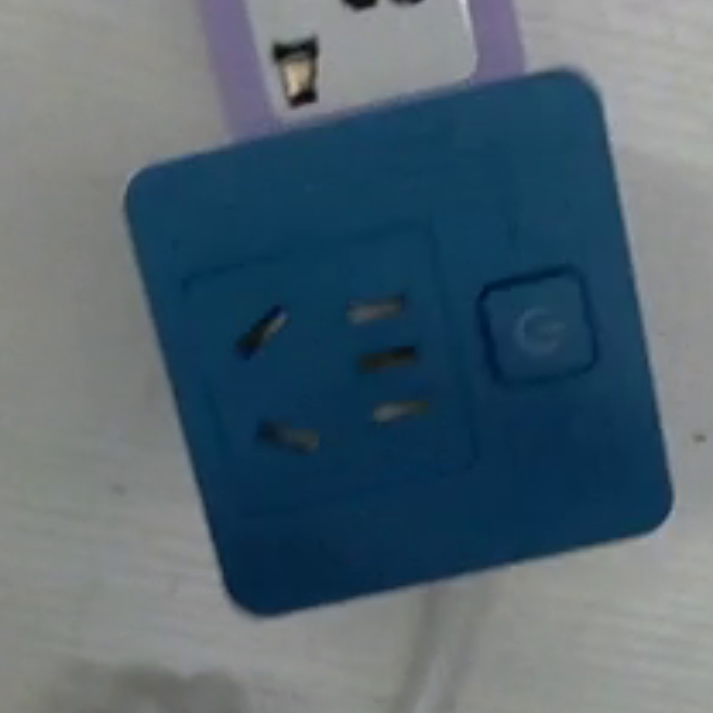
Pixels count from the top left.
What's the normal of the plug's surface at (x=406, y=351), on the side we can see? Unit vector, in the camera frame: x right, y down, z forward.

(-0.03, 0.17, -0.98)

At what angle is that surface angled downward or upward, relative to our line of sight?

downward by 10 degrees

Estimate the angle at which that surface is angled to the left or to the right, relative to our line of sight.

0 degrees

